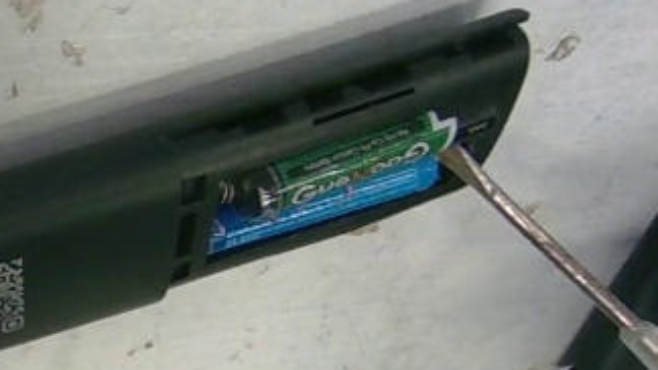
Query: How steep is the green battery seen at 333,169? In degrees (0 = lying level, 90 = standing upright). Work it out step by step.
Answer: Ends: right 459,127; left 222,205
Axis, left to right (right, down, forward): [0.79, -0.29, 0.53]
Up: [0.57, 0.58, -0.59]
Result: 2°
